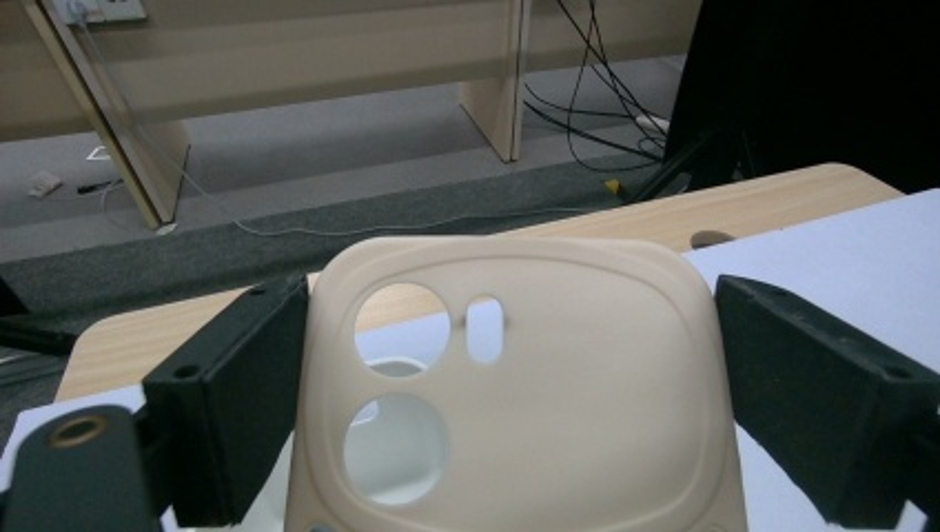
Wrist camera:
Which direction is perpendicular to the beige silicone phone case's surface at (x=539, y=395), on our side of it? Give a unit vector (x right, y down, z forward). x=-0.02, y=-0.15, z=-0.99
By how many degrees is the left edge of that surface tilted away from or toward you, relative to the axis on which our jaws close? 1 degree away
